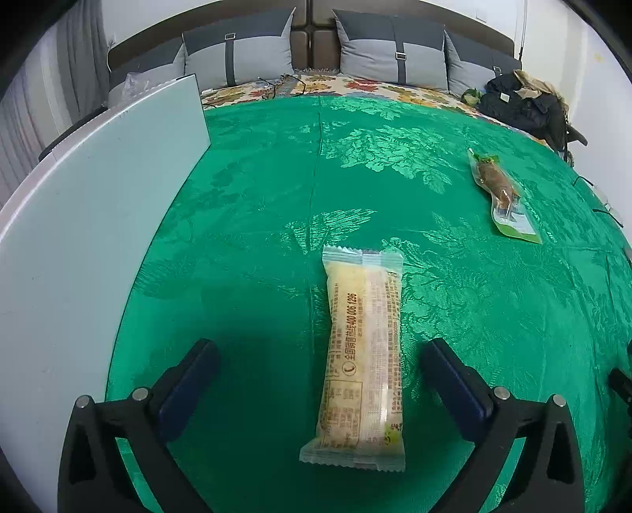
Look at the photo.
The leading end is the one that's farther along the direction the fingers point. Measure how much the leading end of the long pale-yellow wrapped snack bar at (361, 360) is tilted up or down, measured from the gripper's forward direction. up by 39 deg
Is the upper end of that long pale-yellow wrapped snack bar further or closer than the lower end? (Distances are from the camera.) further
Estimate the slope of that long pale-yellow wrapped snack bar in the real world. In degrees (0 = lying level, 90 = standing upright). 0 deg
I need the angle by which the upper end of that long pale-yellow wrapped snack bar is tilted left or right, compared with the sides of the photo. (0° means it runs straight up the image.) right by 4 deg
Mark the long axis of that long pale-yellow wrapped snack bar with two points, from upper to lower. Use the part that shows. (364, 246) and (350, 471)
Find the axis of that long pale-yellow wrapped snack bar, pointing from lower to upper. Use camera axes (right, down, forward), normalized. [0.13, -0.77, 0.62]
